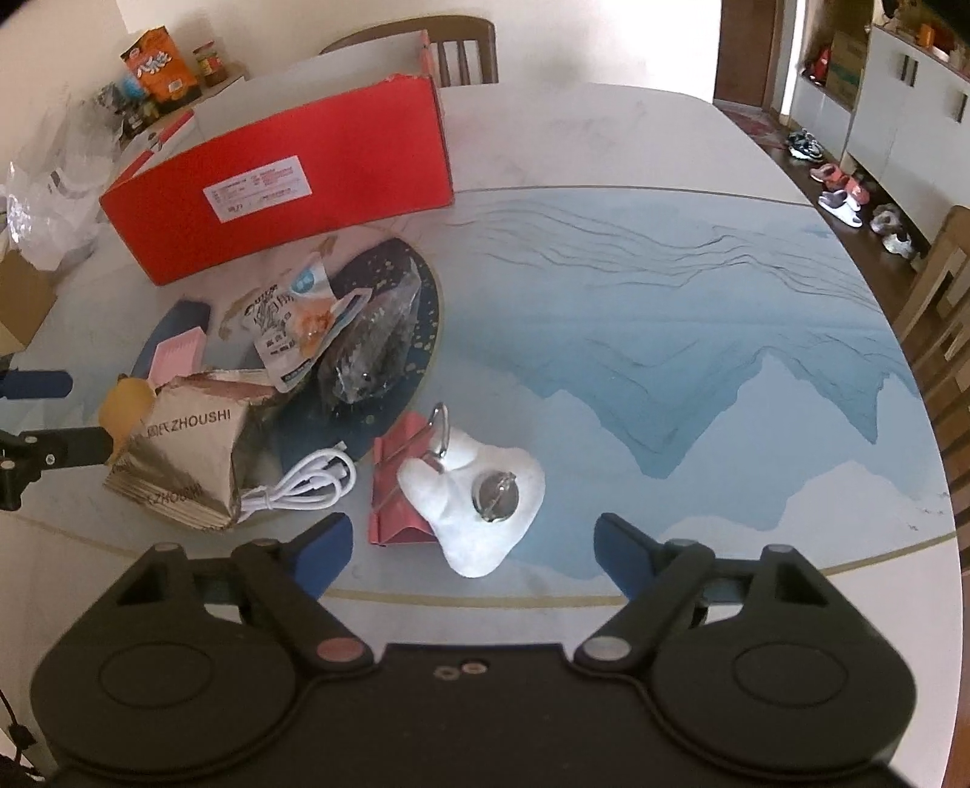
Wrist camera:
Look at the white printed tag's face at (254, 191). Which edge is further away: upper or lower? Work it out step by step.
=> Normal (right, down, forward): x=0.11, y=0.85, z=-0.51
Result: the lower edge
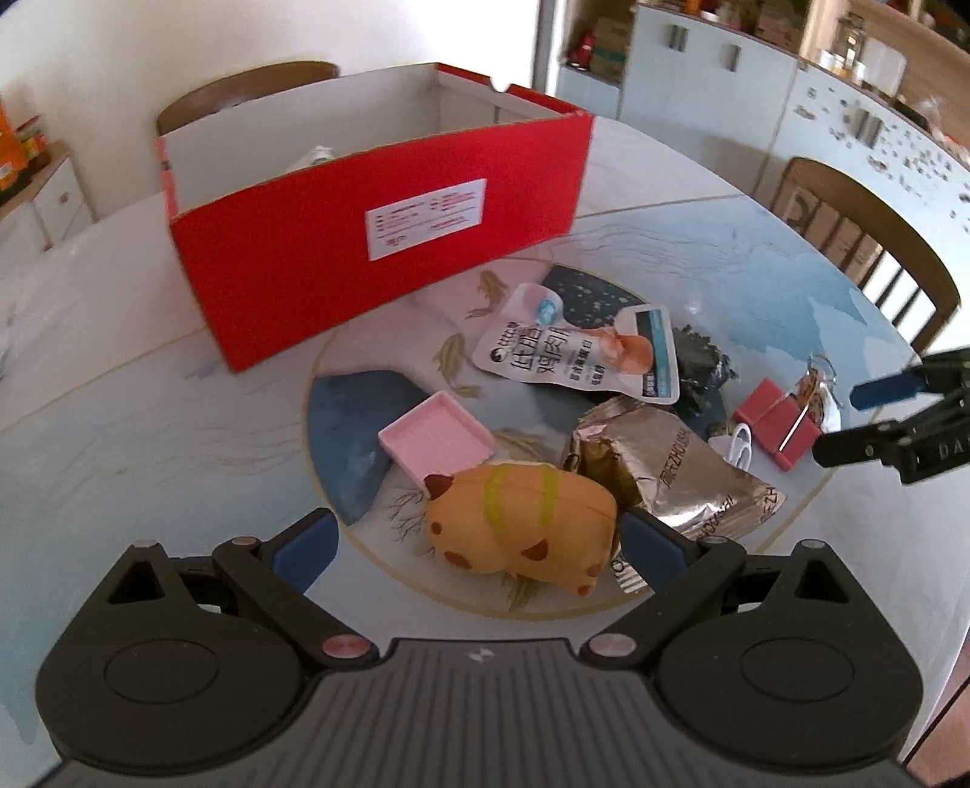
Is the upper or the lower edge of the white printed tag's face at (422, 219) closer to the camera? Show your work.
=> Normal (right, down, forward): x=0.59, y=0.69, z=-0.42
Result: the upper edge
